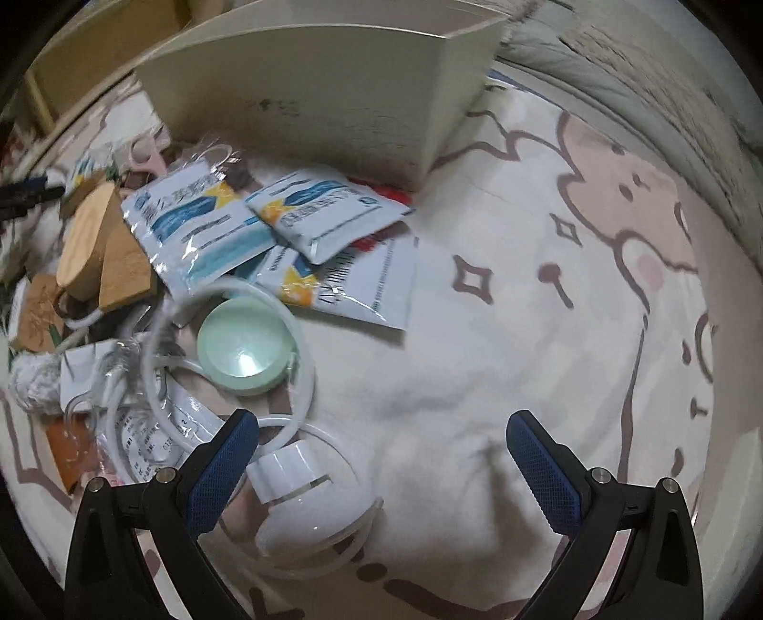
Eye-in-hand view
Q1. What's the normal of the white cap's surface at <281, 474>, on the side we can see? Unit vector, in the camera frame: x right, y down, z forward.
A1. [0.05, -0.42, -0.91]

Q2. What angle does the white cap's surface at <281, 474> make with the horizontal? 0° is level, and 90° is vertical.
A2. 1 deg

